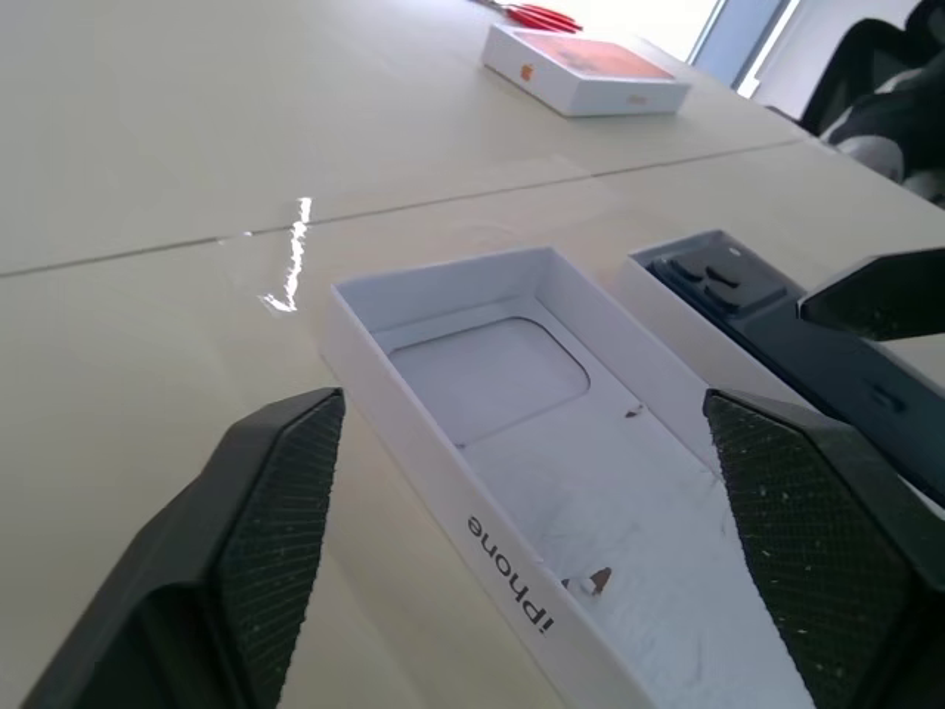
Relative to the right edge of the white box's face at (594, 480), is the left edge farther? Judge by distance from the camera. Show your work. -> Normal (right, down, forward): x=0.31, y=-0.71, z=-0.64
Result: no
